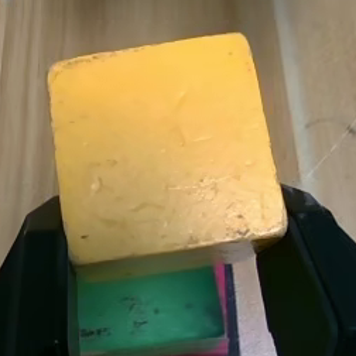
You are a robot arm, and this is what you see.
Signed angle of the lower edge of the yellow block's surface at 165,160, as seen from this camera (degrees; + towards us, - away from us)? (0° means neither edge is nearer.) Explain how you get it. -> Normal (right, down, forward): [-0.02, -0.24, -0.97]
Result: 16
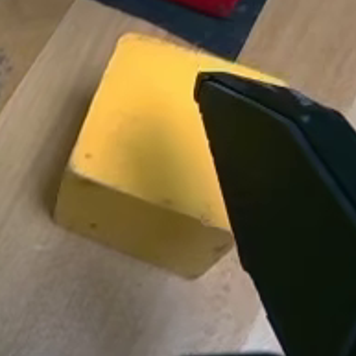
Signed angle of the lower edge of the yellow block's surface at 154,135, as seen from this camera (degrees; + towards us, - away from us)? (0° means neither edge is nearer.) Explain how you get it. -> Normal (right, down, forward): [0.22, -0.36, -0.91]
Result: 25
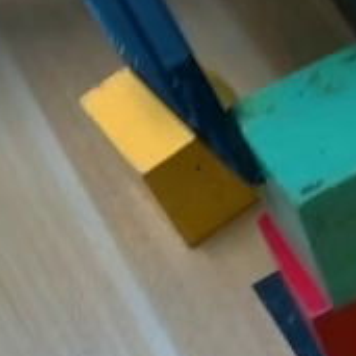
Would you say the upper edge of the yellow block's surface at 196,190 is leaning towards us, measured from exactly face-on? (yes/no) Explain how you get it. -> Normal (right, down, forward): [0.44, 0.57, -0.70]
Result: yes
